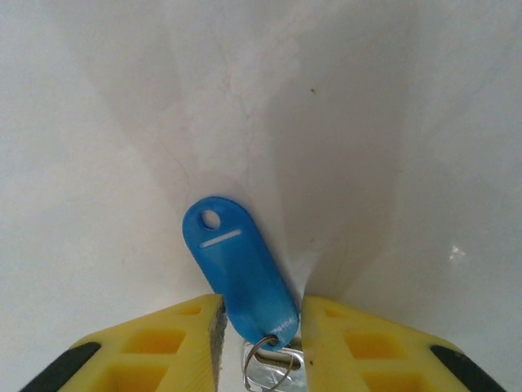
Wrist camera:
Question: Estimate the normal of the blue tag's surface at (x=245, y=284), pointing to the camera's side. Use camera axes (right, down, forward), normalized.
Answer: x=-0.19, y=0.32, z=-0.93

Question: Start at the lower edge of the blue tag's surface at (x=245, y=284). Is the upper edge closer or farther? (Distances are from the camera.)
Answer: closer

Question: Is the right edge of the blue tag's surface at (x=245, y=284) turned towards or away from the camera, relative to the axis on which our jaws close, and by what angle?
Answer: 10 degrees towards

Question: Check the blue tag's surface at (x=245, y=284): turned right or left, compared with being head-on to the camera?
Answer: left

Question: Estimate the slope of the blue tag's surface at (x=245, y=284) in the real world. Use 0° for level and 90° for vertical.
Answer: 5 degrees

